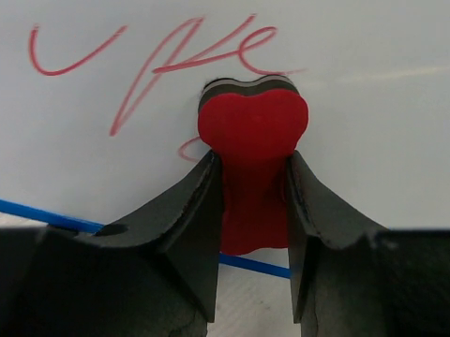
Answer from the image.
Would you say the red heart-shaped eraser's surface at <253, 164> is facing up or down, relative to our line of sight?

Down

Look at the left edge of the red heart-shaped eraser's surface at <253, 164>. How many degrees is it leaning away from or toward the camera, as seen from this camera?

0°

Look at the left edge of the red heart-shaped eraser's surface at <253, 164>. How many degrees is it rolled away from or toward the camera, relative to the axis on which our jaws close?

Toward by 3°

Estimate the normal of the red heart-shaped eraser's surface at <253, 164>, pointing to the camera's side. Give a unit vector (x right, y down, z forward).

x=-0.07, y=0.50, z=-0.87

